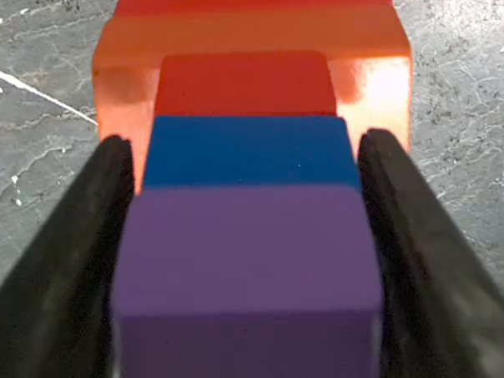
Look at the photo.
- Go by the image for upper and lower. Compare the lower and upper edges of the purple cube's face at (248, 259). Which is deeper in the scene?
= upper
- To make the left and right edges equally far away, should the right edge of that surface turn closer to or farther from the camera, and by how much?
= turn it closer to the camera by 1°
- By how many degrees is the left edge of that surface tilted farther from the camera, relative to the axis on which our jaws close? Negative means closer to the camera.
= 0
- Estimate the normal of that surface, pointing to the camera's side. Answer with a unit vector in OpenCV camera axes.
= x=0.01, y=-0.63, z=-0.78
